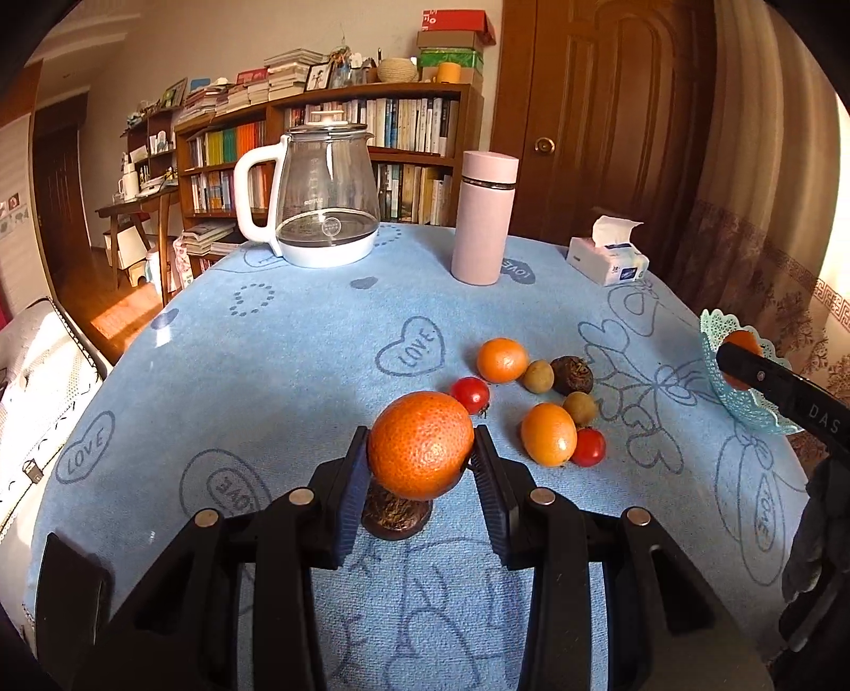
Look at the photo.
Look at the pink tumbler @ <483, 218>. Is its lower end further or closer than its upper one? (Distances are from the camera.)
Further.

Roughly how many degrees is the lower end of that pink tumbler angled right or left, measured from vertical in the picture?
7° left.

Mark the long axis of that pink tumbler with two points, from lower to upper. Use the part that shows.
<473, 284> and <490, 152>

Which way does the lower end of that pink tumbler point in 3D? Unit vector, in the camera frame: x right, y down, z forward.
(-0.05, 0.77, 0.64)

